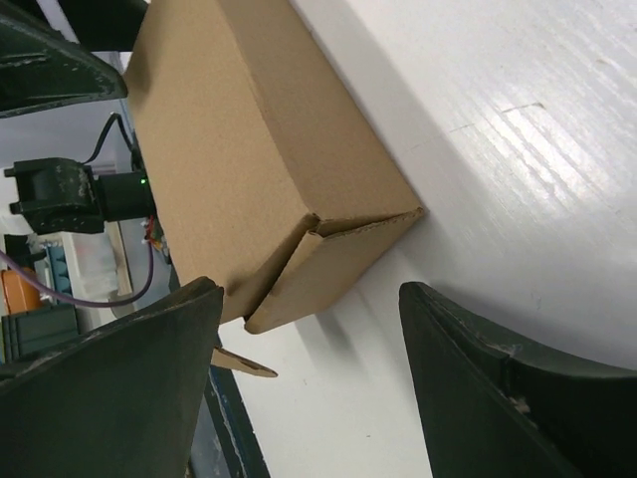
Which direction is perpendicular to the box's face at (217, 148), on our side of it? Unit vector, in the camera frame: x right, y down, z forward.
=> x=-0.72, y=0.01, z=-0.69
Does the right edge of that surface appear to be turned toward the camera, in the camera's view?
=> Yep.
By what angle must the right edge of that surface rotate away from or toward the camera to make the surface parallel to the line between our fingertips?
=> Turn it 46 deg away from the camera.
